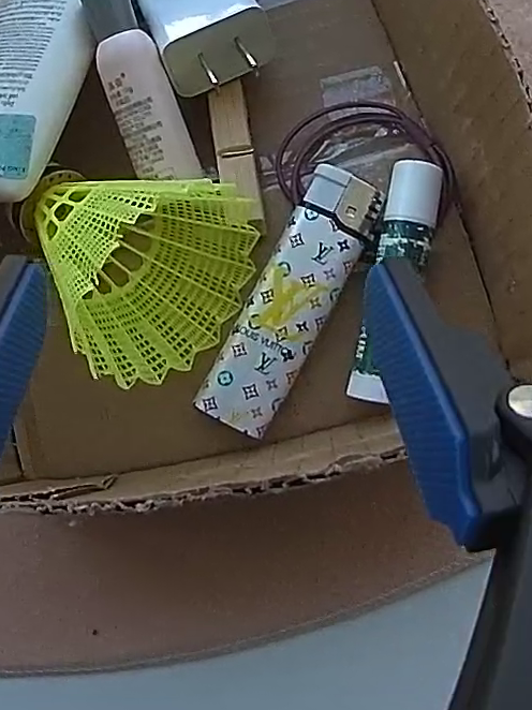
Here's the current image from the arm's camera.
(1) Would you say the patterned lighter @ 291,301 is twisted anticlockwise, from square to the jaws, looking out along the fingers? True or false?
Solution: false
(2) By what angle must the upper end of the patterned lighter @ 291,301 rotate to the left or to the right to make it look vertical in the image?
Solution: turn it 27 degrees left
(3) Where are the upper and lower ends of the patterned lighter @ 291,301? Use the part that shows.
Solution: 354,174 and 225,424
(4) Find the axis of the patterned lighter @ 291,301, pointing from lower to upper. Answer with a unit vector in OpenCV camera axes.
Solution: [0.46, -0.89, -0.02]
